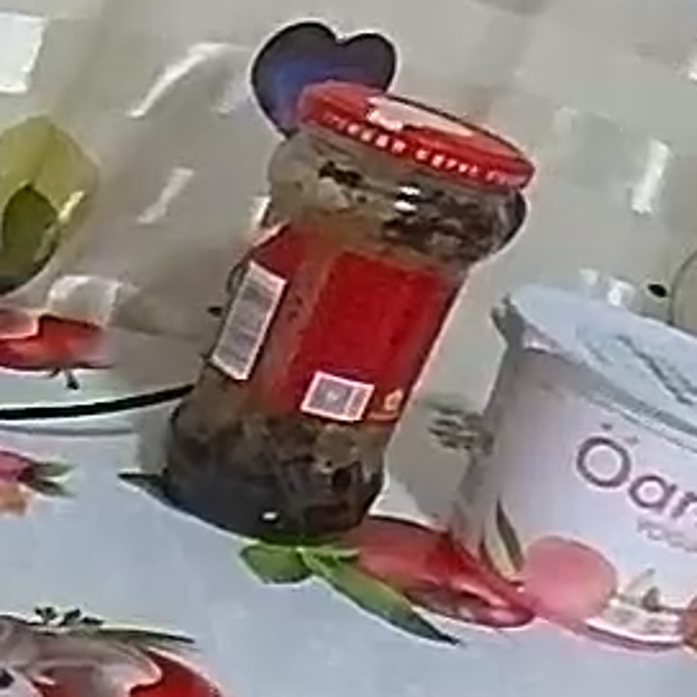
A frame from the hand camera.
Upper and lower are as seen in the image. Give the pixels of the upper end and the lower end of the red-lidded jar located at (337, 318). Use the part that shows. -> (436, 108) and (245, 534)
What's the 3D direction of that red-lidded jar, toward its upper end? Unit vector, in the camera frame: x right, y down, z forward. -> x=0.36, y=-0.89, z=-0.28
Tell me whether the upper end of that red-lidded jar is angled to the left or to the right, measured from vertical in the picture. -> right
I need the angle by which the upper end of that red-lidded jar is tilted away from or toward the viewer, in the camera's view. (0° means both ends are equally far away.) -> 16 deg toward
